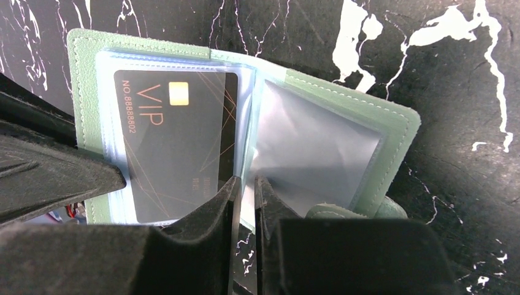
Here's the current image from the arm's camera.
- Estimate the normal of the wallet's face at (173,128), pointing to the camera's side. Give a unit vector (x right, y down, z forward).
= x=0.23, y=0.43, z=-0.88
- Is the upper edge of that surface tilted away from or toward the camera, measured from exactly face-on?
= Toward the camera
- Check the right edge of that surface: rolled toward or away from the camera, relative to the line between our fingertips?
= Away from the camera
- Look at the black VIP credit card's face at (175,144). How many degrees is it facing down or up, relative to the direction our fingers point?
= 22 degrees up
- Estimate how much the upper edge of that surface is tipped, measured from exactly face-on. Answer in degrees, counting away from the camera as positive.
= -26
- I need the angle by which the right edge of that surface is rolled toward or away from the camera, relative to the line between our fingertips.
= 13 degrees away from the camera
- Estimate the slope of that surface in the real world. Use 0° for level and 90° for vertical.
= 47 degrees
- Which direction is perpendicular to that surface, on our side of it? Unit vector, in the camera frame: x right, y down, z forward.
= x=0.24, y=0.44, z=-0.87
